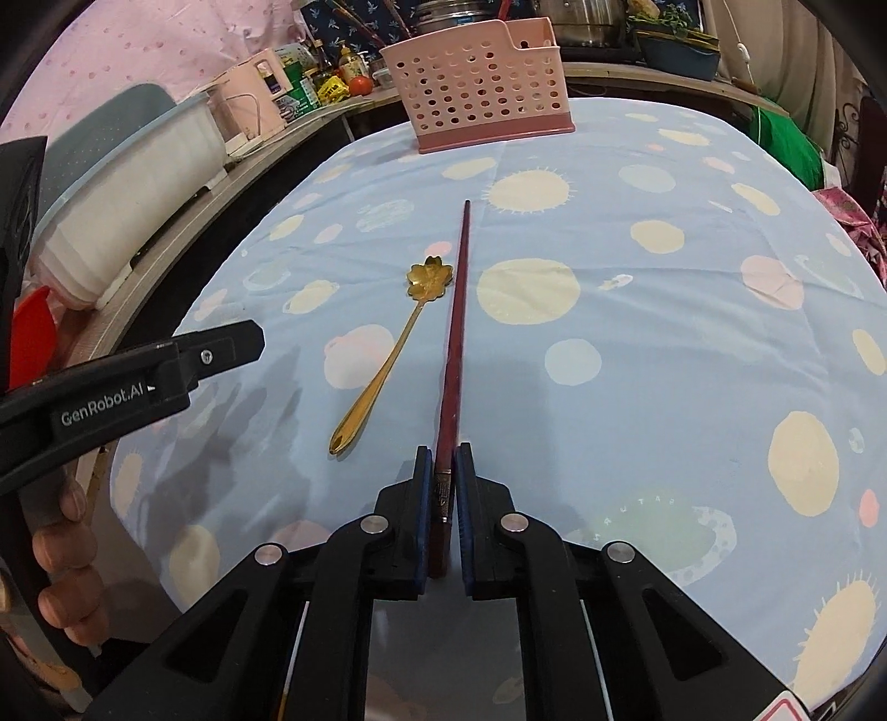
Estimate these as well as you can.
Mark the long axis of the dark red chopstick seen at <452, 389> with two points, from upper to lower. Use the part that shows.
<466, 200> and <435, 578>
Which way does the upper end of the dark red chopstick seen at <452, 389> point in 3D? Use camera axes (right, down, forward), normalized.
(0.08, -0.80, 0.60)
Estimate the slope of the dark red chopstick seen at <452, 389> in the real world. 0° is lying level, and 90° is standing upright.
1°
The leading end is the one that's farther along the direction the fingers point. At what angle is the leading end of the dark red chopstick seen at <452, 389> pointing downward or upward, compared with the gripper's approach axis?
upward by 40°
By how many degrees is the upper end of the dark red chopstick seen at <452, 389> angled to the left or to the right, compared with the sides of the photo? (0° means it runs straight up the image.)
to the right by 5°
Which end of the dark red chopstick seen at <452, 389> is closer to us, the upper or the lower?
the lower end
